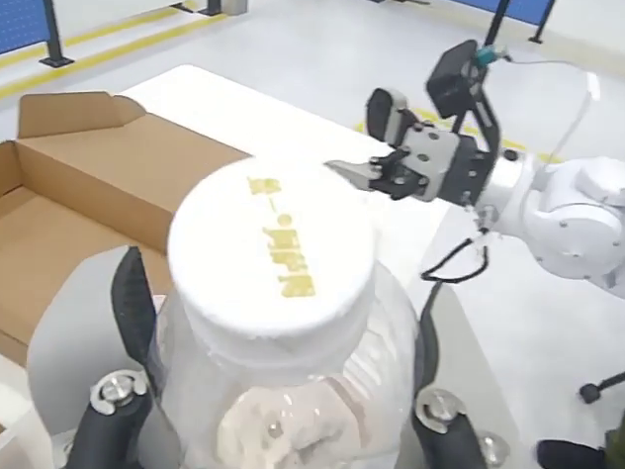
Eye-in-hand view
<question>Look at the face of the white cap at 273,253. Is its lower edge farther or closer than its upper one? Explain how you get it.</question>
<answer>Normal (right, down, forward): [0.06, -0.59, -0.80]
Result: Closer.</answer>
